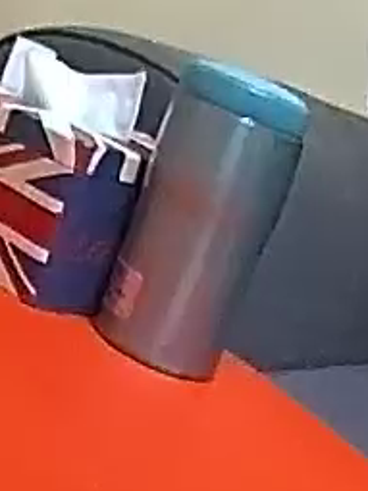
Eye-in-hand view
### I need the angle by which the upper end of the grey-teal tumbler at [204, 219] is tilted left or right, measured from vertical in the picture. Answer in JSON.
{"direction": "right", "degrees": 21}

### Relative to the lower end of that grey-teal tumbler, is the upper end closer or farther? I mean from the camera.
Closer.

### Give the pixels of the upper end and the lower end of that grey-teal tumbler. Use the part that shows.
[256, 75] and [148, 364]

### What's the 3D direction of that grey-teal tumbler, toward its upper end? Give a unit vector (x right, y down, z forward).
[0.37, -0.91, -0.17]

